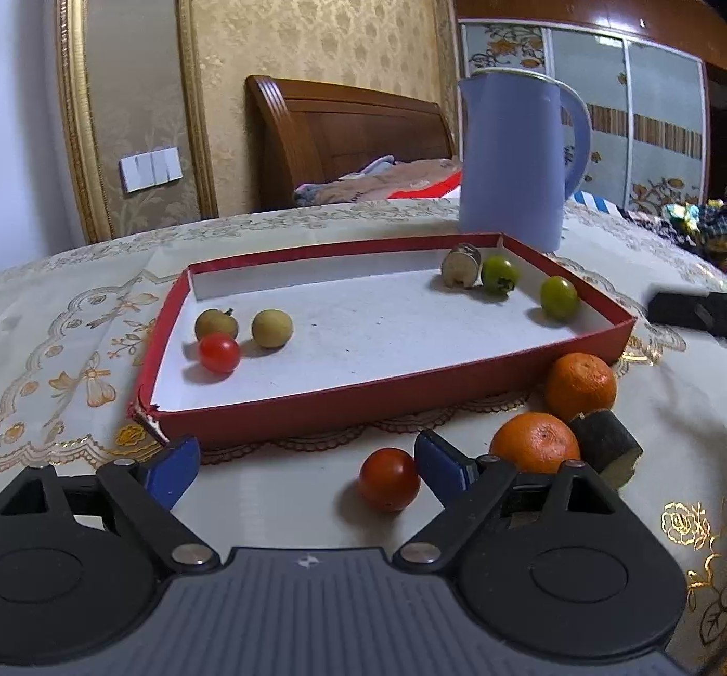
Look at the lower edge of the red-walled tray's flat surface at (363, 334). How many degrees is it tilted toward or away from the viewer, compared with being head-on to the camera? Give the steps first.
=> Normal (right, down, forward): (0.01, -0.84, -0.55)
Result: Toward the viewer by 57°.
